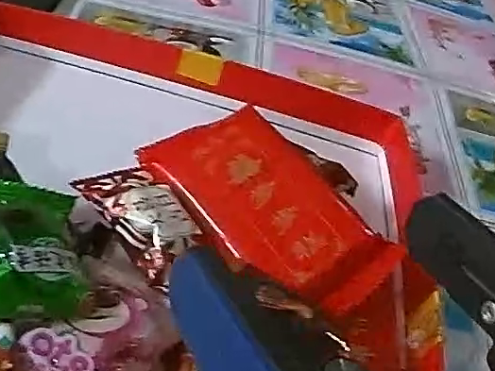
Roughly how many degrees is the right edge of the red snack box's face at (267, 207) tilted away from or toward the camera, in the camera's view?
6° away
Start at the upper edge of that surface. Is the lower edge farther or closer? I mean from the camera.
closer
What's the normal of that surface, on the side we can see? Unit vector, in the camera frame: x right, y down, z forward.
x=0.05, y=-0.58, z=-0.82
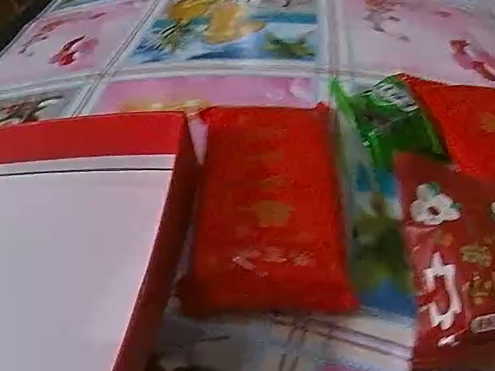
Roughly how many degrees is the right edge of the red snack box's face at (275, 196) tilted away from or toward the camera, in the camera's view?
0°
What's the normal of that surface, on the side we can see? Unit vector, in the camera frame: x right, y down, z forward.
x=-0.05, y=-0.75, z=-0.66
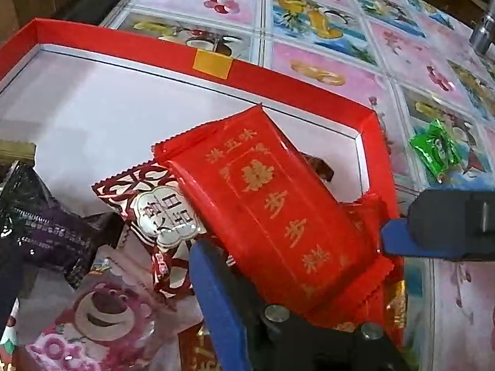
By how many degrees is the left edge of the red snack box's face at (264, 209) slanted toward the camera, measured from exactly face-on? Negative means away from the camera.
6
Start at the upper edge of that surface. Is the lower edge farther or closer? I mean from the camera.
closer
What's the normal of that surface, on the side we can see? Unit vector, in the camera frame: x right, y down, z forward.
x=0.05, y=-0.41, z=-0.91
